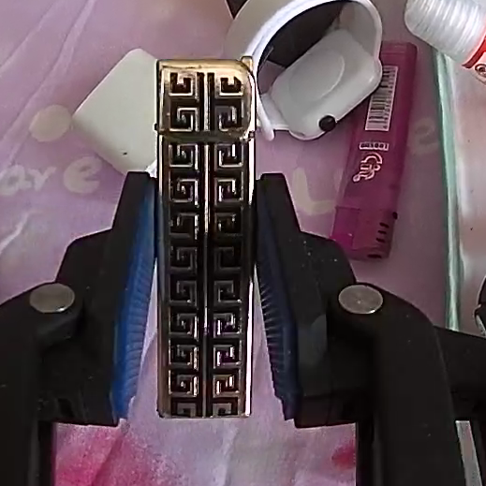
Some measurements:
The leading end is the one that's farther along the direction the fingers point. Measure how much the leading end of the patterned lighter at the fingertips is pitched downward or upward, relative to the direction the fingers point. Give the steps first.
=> Ends: upper (206,61); lower (202,417)
Axis, lower to upper (right, down, forward): x=0.00, y=-1.00, z=-0.03
Fingers: x=-0.07, y=-0.57, z=0.82
Result: Up by 57 degrees
